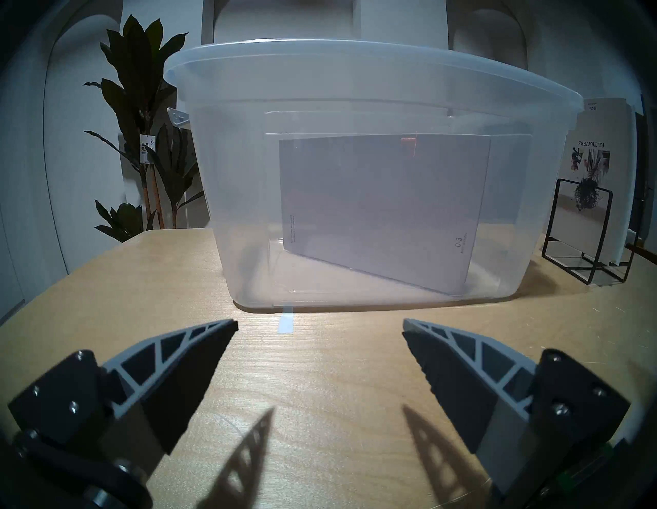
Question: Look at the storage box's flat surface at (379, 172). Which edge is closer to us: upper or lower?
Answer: the upper edge

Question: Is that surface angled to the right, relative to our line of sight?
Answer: yes

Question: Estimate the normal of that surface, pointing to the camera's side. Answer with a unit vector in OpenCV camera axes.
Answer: (0.08, 0.47, -0.88)

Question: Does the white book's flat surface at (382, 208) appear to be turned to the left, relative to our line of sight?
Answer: no

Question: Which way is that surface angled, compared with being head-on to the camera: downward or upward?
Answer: downward

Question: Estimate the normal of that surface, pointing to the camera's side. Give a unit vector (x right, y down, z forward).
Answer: (0.09, 0.46, -0.89)

